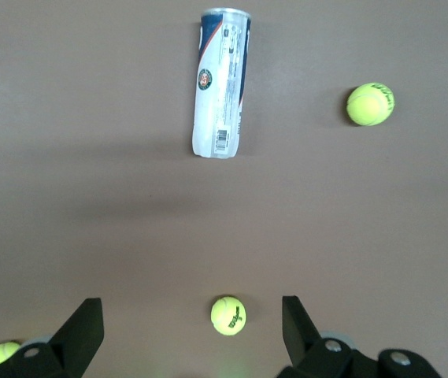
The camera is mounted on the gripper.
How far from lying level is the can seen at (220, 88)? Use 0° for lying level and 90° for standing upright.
1 degree.

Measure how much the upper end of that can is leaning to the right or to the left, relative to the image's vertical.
Right by 5 degrees.

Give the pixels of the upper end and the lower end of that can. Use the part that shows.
(226, 7) and (214, 157)

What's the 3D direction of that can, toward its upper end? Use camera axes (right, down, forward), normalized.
x=0.09, y=-0.96, z=-0.28

